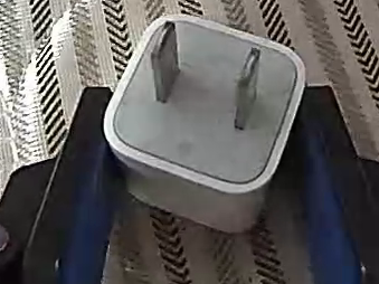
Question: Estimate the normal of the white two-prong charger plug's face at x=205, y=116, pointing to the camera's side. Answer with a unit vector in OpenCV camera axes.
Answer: (0.01, -0.24, -0.97)

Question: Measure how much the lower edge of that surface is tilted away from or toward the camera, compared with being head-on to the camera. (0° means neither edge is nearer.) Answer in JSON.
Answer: {"direction": "toward", "degrees": 16}

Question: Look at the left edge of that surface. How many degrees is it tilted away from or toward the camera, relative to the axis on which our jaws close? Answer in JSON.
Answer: {"direction": "toward", "degrees": 1}

